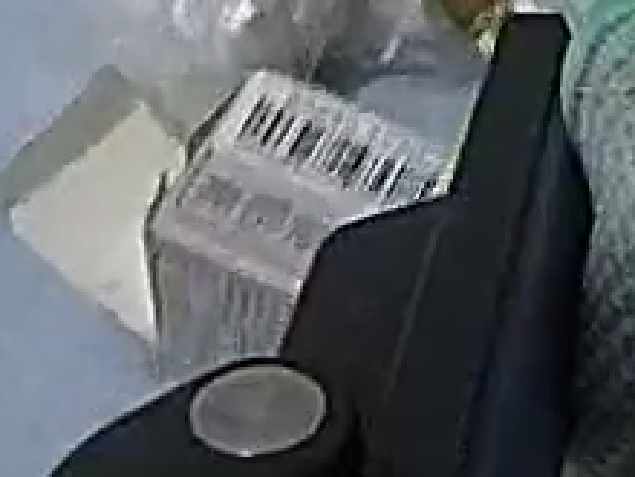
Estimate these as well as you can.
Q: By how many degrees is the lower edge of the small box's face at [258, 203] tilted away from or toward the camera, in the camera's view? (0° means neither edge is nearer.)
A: toward by 36°
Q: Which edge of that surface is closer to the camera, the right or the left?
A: right
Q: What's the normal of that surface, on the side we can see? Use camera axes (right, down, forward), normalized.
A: (-0.17, -0.56, -0.81)
